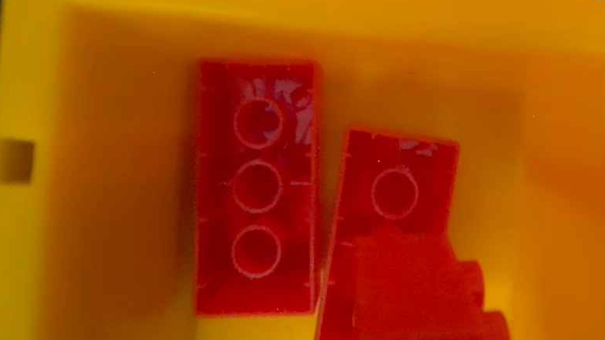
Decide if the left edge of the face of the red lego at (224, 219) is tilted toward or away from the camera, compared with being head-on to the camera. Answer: away from the camera
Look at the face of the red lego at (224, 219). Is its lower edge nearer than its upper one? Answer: no
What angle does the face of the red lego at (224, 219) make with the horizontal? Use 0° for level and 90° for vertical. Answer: 2°
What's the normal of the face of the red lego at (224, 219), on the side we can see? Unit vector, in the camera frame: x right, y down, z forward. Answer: (-0.14, 0.12, -0.98)
